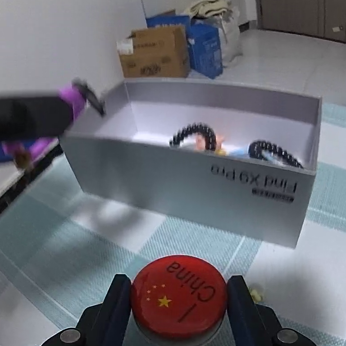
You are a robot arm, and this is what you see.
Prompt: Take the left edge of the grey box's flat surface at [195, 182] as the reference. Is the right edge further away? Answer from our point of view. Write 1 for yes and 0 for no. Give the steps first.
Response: Normal (right, down, forward): (-0.44, 0.62, -0.65)
Result: 0

